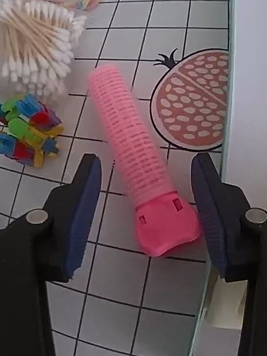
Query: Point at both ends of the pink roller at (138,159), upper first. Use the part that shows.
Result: (100,66) and (177,249)
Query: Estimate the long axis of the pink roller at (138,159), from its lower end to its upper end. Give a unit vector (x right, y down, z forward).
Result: (-0.34, -0.87, 0.36)
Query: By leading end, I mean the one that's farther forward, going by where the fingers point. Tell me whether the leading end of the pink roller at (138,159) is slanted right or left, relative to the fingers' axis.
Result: Left
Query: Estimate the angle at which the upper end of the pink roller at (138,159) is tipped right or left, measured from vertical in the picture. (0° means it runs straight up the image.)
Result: 23 degrees left
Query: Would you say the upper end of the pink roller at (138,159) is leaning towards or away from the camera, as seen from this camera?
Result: Away from the camera
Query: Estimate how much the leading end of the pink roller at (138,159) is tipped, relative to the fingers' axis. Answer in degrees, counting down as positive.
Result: -35
